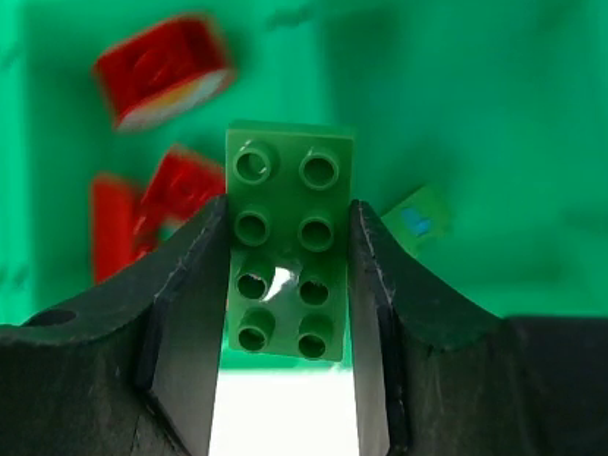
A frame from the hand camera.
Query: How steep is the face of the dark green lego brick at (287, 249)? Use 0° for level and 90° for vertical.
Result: 15 degrees
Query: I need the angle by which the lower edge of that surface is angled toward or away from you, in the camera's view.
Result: 21 degrees away
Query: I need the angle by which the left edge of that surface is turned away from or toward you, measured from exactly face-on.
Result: 9 degrees away
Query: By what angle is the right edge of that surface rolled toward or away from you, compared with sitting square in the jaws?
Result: 5 degrees toward
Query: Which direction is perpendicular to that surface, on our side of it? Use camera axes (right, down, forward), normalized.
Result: (-0.12, 0.31, -0.94)
